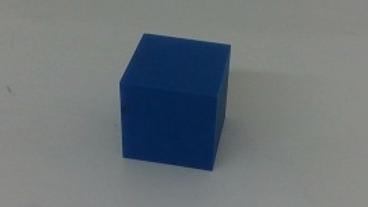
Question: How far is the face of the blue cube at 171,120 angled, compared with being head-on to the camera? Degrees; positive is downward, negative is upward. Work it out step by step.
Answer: Normal (right, down, forward): (-0.20, 0.60, -0.77)
Result: 40

